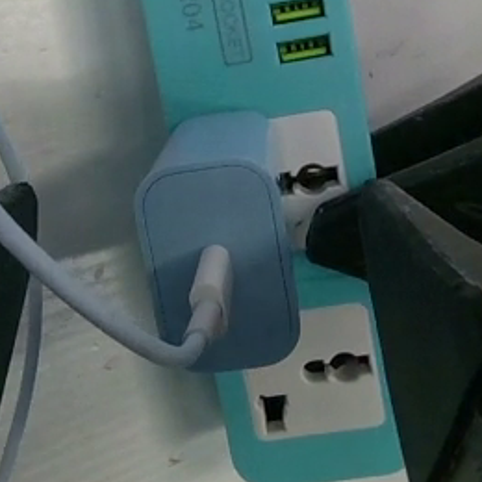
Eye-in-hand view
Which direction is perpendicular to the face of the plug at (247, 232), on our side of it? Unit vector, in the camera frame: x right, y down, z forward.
x=0.02, y=0.38, z=-0.92
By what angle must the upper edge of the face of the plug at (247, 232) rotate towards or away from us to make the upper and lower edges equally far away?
turn it away from us by 22°
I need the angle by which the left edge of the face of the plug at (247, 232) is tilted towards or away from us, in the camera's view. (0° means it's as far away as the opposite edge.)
towards by 2°
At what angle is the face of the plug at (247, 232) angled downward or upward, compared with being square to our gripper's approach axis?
up by 39°
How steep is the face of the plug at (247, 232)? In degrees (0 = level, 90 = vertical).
38°
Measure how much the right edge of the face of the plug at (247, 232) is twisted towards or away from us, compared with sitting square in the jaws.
0°
